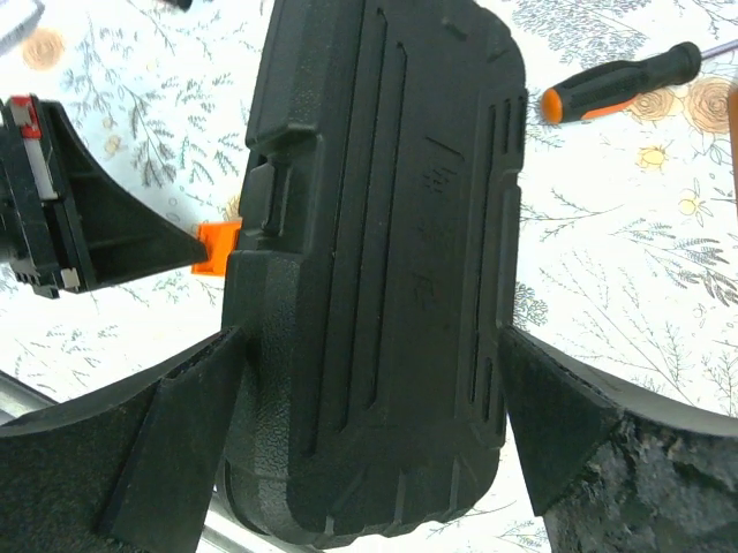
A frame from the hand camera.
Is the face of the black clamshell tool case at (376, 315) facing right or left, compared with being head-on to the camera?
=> Right
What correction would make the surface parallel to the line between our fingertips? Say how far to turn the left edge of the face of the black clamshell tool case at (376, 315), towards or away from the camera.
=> Turn it 40 degrees away from the camera
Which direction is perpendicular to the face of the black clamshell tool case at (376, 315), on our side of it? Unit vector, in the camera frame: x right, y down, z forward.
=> [0.63, -0.01, -0.77]
